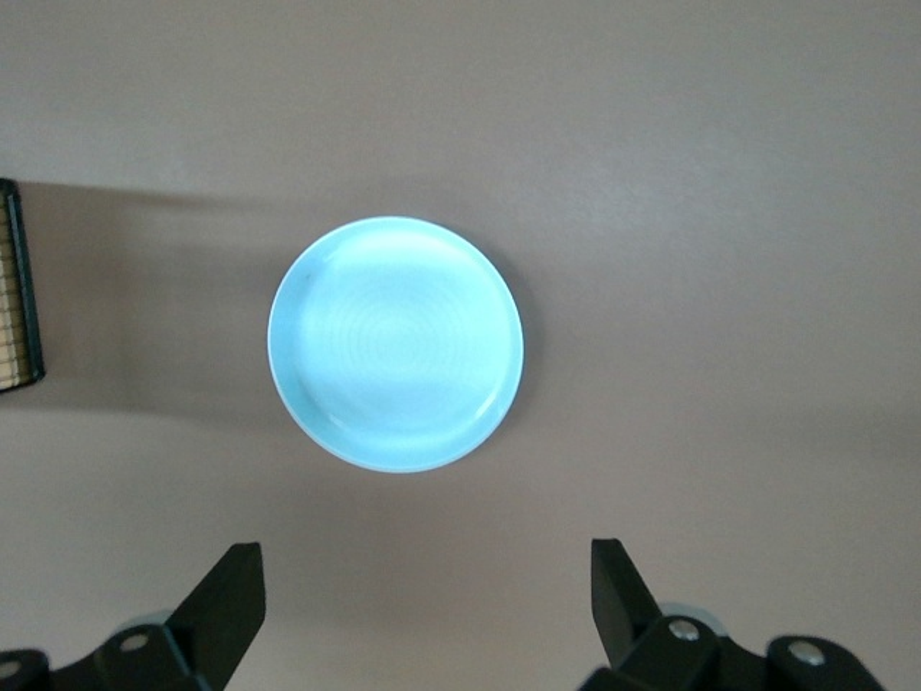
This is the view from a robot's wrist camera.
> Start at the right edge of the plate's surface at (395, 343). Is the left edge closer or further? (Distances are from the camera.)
Further
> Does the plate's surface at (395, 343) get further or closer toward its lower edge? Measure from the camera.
Further
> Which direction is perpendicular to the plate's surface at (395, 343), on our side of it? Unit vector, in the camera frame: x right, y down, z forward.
[-0.09, 0.19, -0.98]
